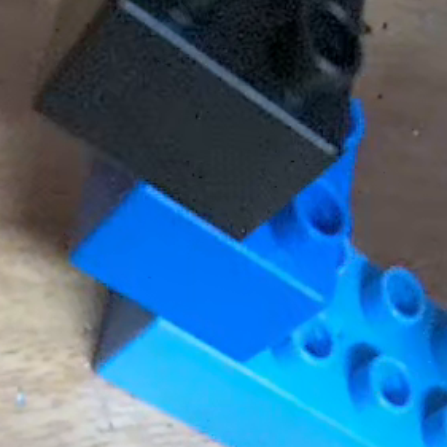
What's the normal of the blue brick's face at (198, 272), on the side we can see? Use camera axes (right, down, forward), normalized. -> (-0.13, 0.75, -0.65)
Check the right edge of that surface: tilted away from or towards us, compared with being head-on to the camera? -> Towards
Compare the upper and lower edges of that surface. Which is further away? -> Lower
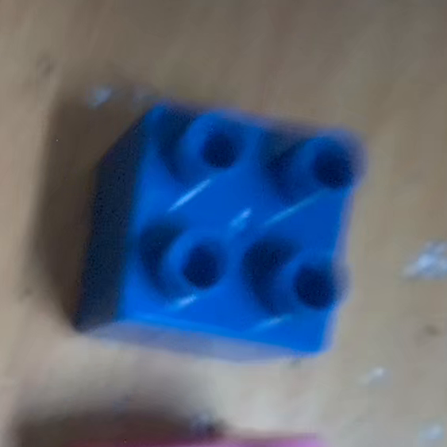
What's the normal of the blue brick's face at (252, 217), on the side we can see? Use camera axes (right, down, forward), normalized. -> (0.50, -0.27, -0.82)
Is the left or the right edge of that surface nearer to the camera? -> Left
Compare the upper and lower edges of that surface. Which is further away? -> Upper
